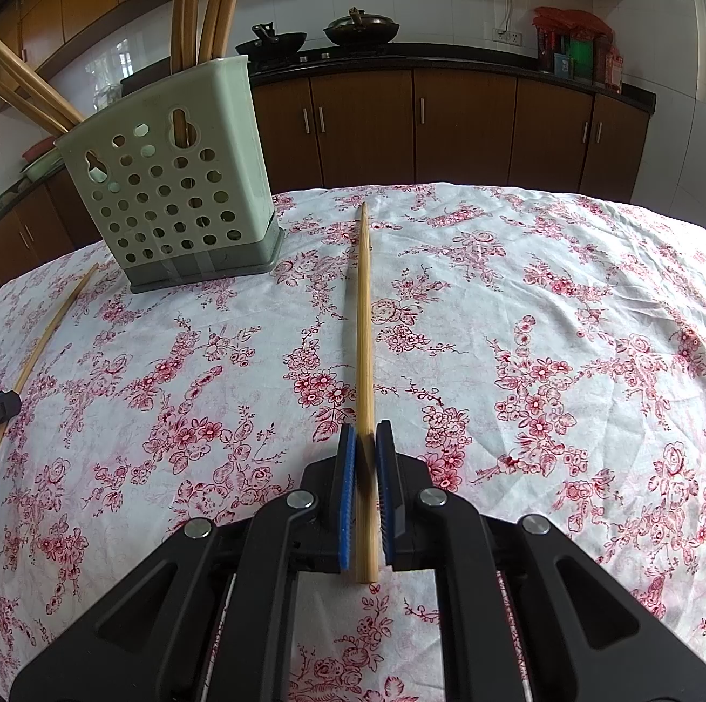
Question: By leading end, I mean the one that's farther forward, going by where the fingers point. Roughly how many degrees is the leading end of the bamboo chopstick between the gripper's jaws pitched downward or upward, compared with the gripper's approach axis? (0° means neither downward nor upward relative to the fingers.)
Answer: up by 34 degrees

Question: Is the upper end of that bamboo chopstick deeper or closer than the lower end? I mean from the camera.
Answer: deeper

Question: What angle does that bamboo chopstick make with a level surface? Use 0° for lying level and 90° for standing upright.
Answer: 0 degrees

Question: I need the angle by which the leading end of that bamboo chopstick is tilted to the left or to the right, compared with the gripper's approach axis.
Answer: left by 1 degree

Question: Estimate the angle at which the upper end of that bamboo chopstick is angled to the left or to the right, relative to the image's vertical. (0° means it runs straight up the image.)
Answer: left by 1 degree

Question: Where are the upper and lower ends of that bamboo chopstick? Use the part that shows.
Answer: (x=363, y=203) and (x=366, y=582)

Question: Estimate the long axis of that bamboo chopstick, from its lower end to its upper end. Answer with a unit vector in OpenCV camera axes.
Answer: x=0.02, y=-0.76, z=0.65

